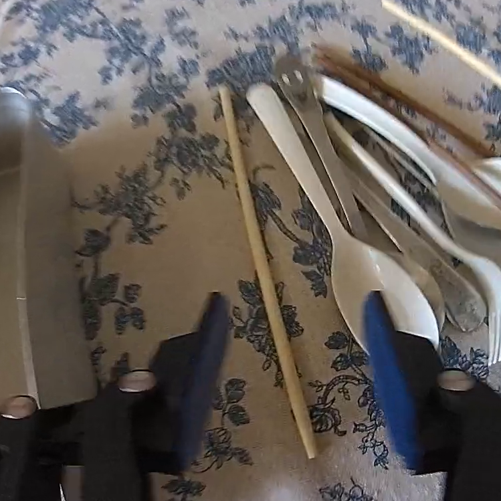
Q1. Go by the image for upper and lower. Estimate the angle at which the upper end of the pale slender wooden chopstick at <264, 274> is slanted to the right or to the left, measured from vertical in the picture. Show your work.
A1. Ends: upper <222, 86>; lower <313, 458>
Result: 14° to the left.

